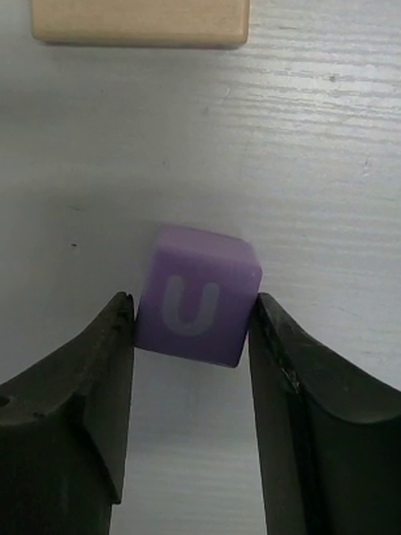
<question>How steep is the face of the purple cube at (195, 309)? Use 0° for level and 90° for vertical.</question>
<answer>2 degrees</answer>
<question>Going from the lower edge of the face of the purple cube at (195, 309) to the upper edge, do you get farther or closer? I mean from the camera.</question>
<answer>closer</answer>
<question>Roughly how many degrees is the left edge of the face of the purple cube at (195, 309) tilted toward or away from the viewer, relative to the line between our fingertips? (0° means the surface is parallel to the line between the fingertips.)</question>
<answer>2 degrees away</answer>
